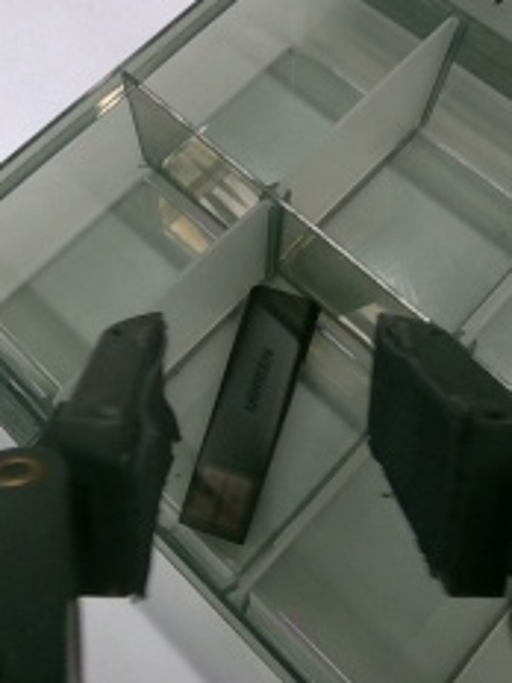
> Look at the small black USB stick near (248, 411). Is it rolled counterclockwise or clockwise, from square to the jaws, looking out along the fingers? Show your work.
Ends: upper (287, 292); lower (208, 535)
Axis, lower to upper (right, down, forward): x=0.30, y=-0.91, z=0.27
Fingers: x=-0.06, y=-0.33, z=0.94
Result: clockwise
